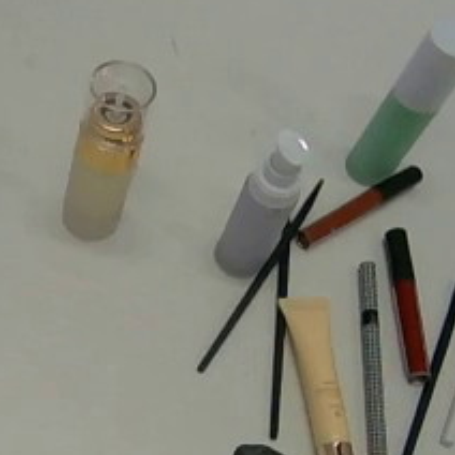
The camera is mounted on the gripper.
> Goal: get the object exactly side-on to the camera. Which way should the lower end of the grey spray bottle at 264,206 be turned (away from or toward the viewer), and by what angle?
turn it toward the viewer by 46 deg
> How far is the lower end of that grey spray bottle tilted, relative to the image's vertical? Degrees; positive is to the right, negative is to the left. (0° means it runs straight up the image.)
-27
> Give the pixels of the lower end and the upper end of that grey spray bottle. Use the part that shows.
229,275 and 300,135
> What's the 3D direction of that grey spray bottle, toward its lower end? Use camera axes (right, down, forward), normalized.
[-0.27, 0.62, 0.73]
